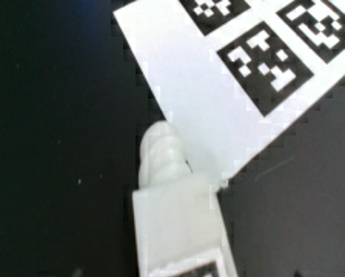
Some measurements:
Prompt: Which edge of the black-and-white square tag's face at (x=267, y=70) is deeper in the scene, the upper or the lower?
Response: The upper edge

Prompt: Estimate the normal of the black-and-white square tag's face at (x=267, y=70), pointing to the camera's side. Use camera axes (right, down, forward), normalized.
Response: [-0.02, -0.71, -0.70]

